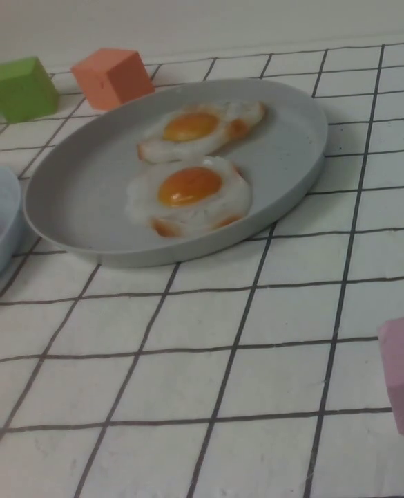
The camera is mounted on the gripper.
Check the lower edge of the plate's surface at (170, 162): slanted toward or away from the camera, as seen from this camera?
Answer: Toward the camera.
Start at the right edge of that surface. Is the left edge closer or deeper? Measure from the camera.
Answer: Deeper.
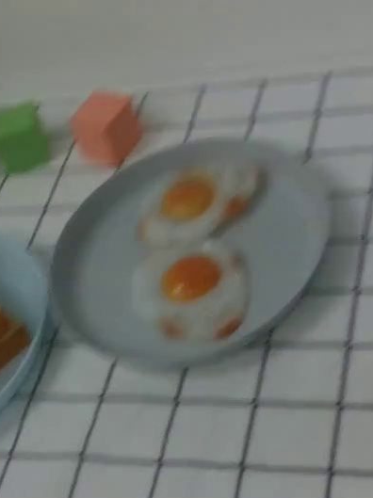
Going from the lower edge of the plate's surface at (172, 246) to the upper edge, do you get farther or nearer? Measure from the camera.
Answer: Farther.
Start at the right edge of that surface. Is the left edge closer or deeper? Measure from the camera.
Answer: Deeper.
